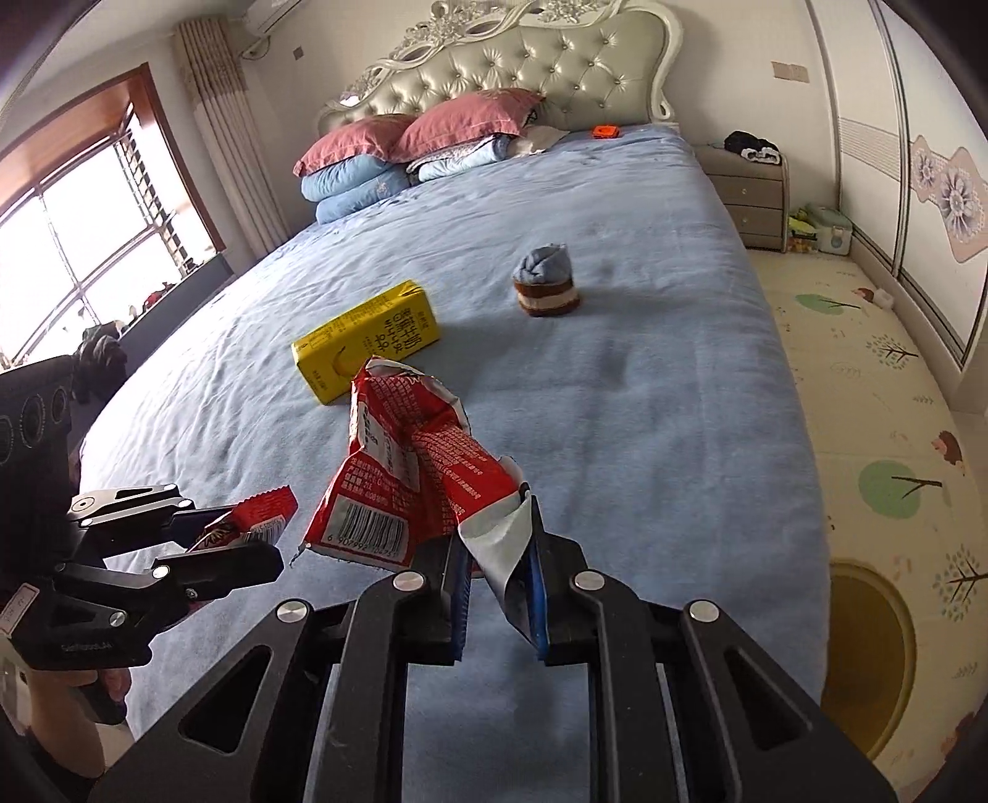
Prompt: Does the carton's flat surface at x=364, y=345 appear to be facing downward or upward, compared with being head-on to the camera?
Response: Downward

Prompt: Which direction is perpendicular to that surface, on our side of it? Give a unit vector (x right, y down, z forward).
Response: [0.52, 0.48, -0.71]

